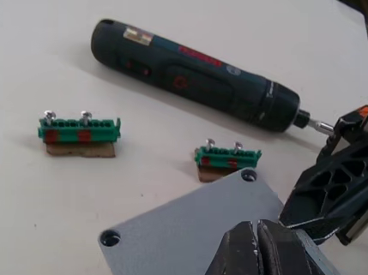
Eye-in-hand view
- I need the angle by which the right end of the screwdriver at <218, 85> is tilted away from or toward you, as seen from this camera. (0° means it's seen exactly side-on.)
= 7 deg away
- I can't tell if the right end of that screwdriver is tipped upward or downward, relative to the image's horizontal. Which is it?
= Down
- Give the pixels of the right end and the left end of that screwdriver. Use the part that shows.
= <332, 132> and <92, 35>
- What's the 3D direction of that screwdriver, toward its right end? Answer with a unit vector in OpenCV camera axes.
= [0.94, 0.32, 0.06]
